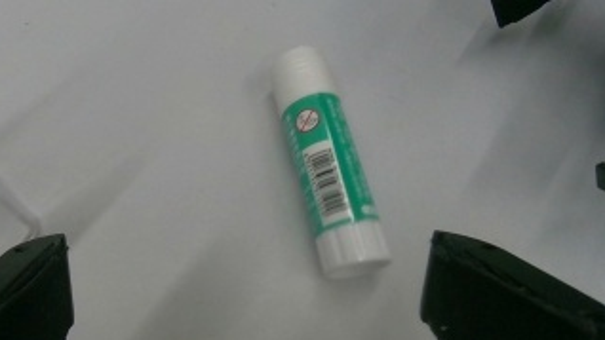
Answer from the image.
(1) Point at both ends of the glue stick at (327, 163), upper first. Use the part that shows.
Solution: (292, 49) and (361, 274)
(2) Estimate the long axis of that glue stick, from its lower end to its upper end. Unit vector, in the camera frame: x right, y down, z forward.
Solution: x=-0.25, y=-0.88, z=0.41
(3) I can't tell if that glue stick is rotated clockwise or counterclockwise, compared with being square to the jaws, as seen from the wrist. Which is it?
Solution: Counterclockwise
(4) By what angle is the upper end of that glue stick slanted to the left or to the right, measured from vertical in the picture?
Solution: To the left by 17 degrees
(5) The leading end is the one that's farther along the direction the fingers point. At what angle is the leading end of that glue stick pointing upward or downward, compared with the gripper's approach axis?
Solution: Upward by 52 degrees
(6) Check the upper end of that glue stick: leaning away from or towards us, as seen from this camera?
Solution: Away from us
